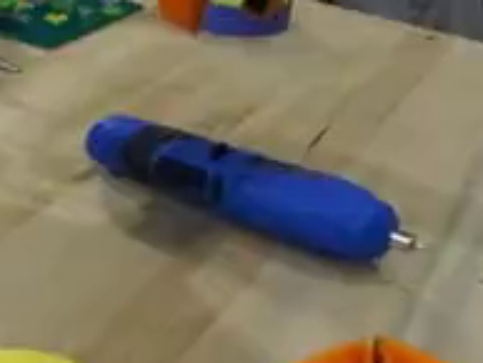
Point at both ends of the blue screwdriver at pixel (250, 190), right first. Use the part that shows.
(416, 247) and (88, 133)
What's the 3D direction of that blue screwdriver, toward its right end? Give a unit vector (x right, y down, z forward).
x=0.87, y=0.31, z=-0.38
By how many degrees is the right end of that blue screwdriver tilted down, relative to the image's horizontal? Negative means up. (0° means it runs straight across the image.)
19
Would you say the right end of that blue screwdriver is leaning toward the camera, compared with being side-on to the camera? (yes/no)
Yes
